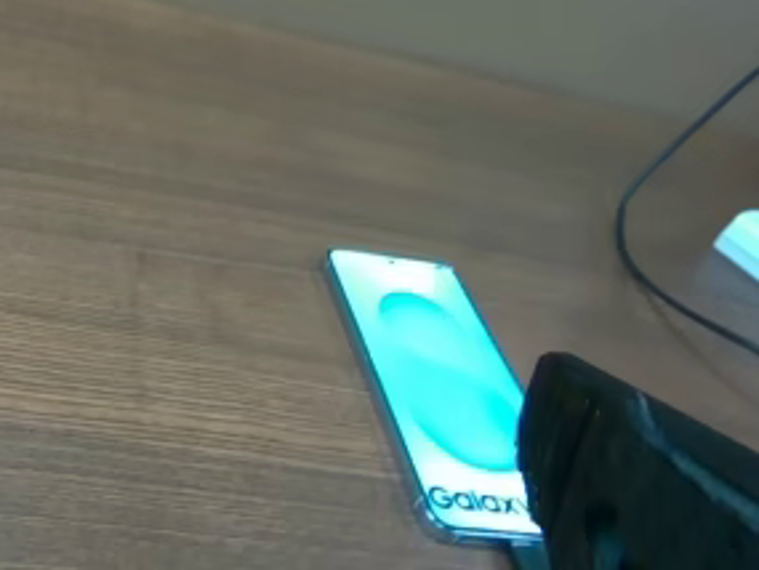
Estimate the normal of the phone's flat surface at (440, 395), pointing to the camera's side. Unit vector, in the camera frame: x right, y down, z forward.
[0.38, -0.72, -0.58]
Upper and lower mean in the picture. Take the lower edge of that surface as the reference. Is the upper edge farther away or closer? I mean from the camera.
Farther away.
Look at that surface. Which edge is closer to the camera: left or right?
Left.
